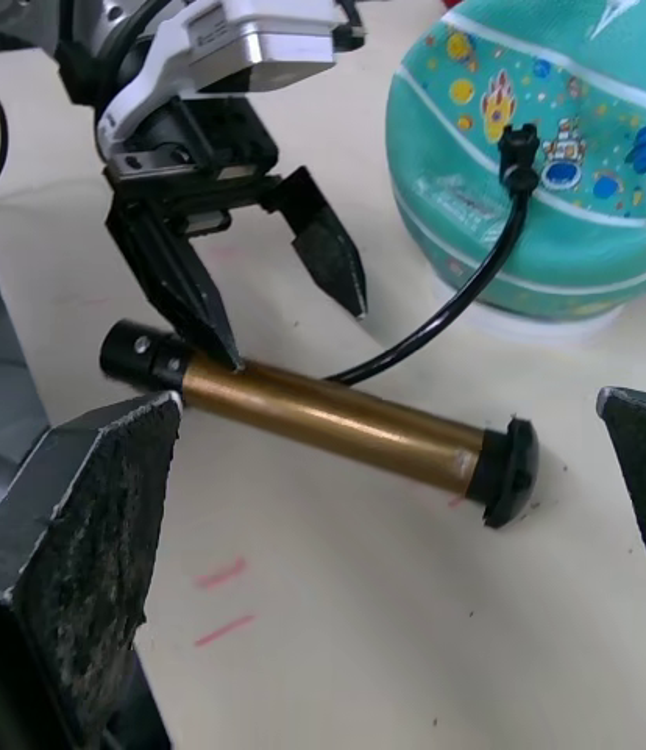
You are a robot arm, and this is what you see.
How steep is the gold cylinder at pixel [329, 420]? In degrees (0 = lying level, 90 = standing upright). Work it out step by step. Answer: Ends: right [476, 466]; left [184, 374]
Axis, left to right (right, down, forward): (0.94, 0.28, -0.22)
Up: (-0.04, -0.71, -0.70)
Result: 4 deg
